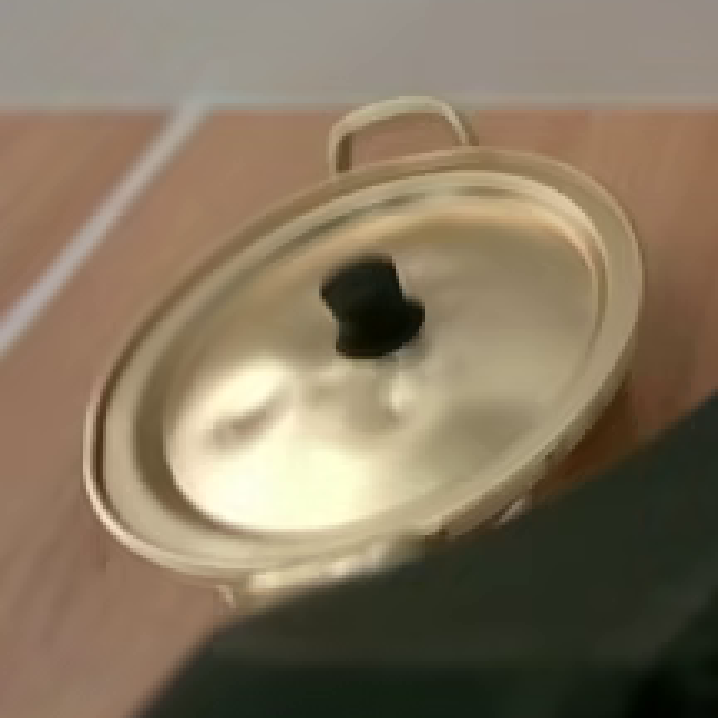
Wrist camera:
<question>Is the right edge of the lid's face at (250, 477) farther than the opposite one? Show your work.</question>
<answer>Normal (right, down, forward): [-0.38, -0.64, -0.67]
Result: no</answer>
